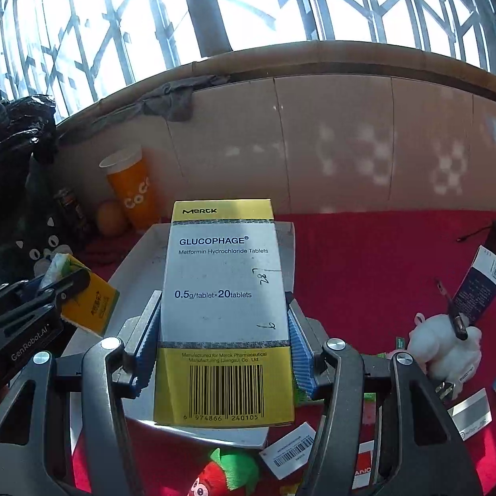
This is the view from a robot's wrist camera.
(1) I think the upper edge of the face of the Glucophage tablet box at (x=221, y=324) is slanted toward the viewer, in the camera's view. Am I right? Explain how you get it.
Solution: Normal (right, down, forward): [0.06, -0.56, -0.82]
Result: no
